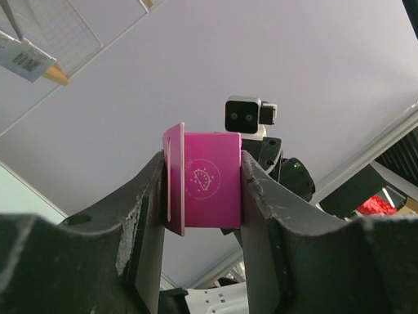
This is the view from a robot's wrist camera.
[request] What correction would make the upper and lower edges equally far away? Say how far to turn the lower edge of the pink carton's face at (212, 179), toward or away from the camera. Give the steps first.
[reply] Normal (right, down, forward): [0.08, -0.09, -0.99]
Result: Turn it 1 degree away from the camera.
